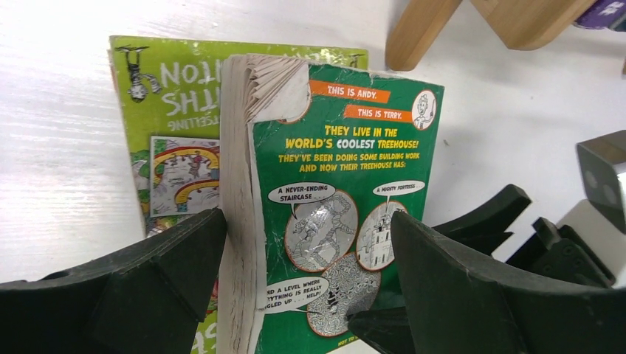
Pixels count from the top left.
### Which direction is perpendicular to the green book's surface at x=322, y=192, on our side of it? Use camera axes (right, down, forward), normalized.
[0.52, 0.27, -0.81]

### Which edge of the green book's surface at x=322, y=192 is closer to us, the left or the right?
Left

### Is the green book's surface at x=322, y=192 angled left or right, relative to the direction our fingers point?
Right

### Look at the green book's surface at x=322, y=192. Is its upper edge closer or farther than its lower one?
Closer

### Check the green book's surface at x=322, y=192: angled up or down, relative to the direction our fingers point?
Up

